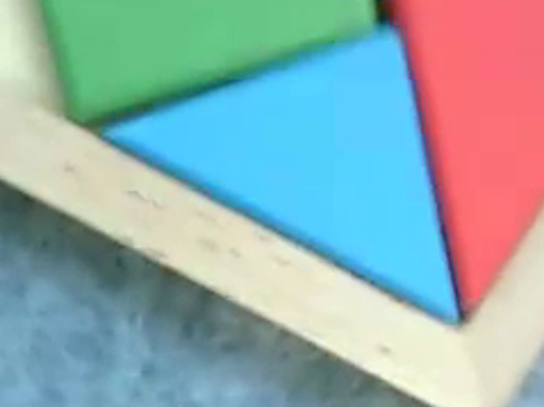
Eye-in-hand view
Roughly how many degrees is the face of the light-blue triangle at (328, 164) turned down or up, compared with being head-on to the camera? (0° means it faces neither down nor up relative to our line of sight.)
down by 1 degree
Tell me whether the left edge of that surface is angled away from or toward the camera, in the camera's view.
toward the camera
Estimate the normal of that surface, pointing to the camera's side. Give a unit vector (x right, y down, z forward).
x=0.17, y=0.04, z=-0.99
